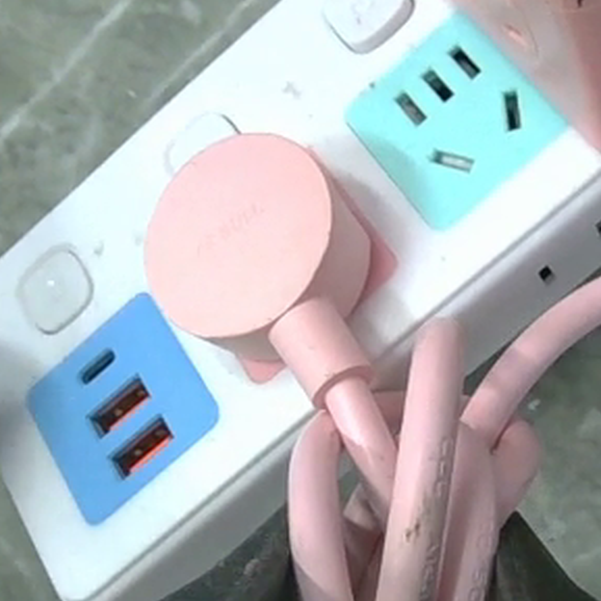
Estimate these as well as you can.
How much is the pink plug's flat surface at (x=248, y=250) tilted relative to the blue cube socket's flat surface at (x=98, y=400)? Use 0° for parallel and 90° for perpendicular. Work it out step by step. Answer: Normal (right, down, forward): x=-0.41, y=-0.32, z=-0.85
Other normal: x=-0.47, y=-0.29, z=-0.83
Result: 4°
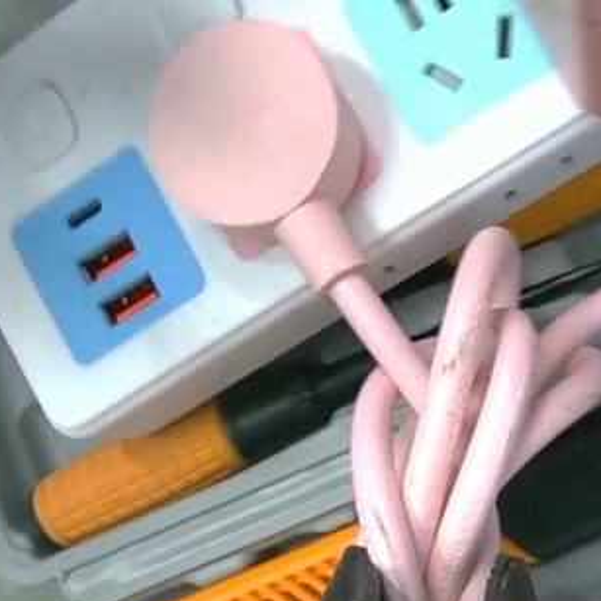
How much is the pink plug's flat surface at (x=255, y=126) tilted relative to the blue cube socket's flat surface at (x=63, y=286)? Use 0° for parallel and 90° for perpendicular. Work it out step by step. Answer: Normal (right, down, forward): x=-0.28, y=-0.17, z=-0.95
Other normal: x=-0.37, y=-0.10, z=-0.92
Result: 6°
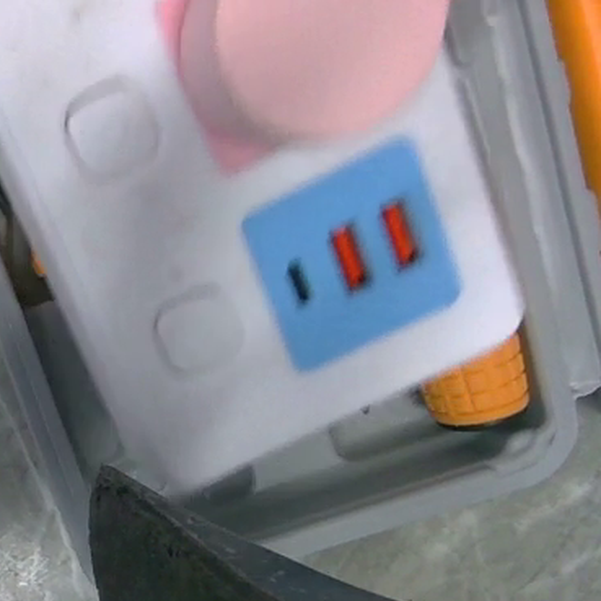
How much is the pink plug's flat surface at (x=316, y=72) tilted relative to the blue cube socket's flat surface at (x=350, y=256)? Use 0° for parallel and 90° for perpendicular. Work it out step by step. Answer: Normal (right, down, forward): x=0.35, y=0.11, z=-0.93
Other normal: x=0.46, y=0.12, z=-0.88
Result: 7°
